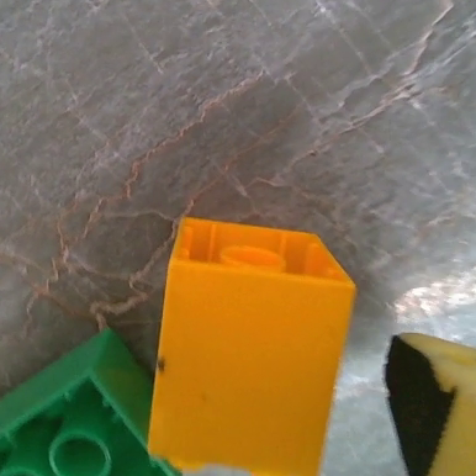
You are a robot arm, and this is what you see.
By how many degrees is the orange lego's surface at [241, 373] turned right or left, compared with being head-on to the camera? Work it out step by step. Normal (right, down, forward): (0.05, 0.28, -0.96)
Result: 3° right
